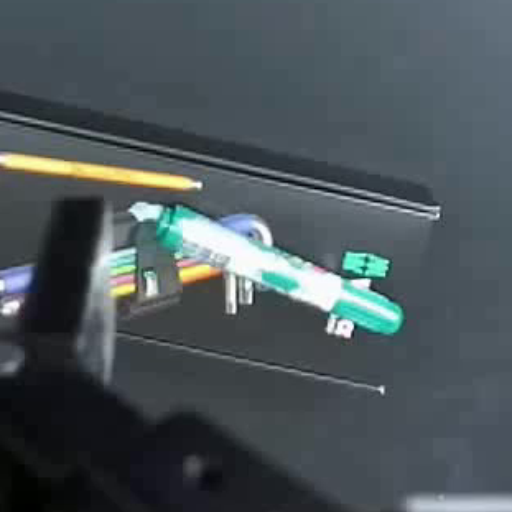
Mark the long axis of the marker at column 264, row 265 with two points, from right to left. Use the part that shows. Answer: column 401, row 323 and column 130, row 208
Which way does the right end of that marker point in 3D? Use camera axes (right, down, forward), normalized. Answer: (0.90, 0.38, 0.20)
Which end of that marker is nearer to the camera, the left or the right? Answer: Left
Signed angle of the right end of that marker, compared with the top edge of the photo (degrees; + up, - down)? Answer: -23
